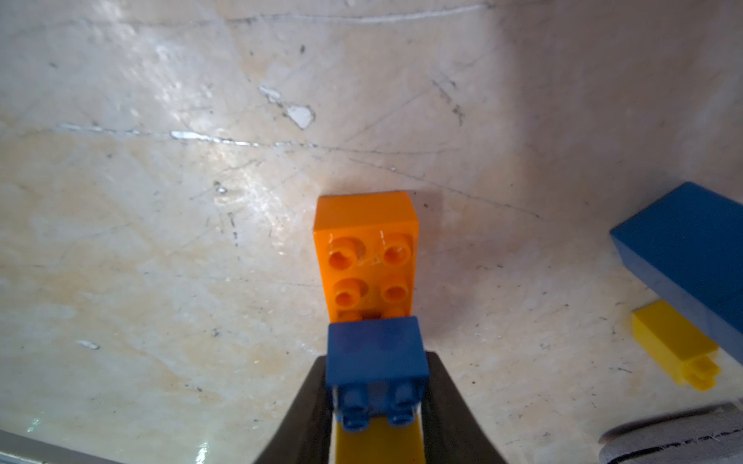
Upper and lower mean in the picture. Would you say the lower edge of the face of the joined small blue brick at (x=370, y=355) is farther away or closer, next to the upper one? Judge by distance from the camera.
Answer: closer
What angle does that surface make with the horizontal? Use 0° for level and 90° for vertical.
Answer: 87 deg
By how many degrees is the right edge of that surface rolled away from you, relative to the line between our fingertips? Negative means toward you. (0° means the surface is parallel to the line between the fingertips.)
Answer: -1
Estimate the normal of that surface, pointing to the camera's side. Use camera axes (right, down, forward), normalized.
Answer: (-0.01, -0.78, -0.62)
